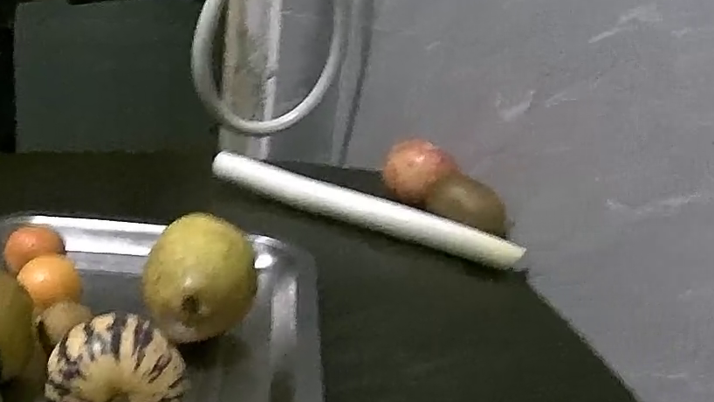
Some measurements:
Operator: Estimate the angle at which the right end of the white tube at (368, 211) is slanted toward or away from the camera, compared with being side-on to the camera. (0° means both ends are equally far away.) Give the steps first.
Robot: Ends: right (521, 263); left (212, 167)
Axis, left to right (right, down, forward): (0.92, 0.27, -0.27)
Result: 15° toward the camera
